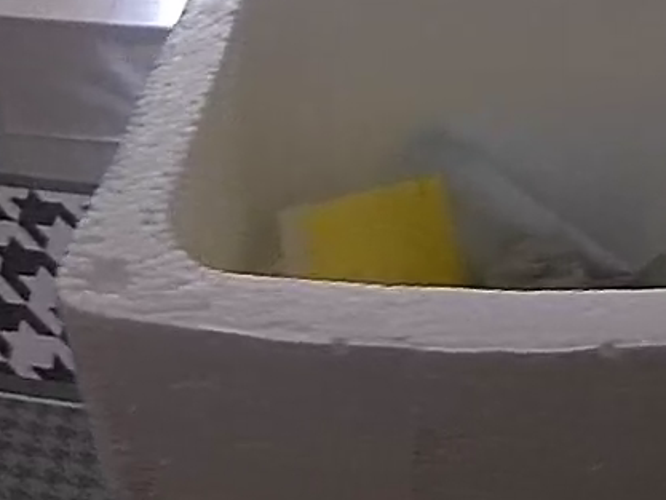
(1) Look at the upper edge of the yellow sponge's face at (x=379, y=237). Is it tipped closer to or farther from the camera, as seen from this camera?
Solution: farther
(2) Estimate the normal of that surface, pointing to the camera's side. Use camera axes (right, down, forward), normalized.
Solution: (-0.02, -0.25, -0.97)
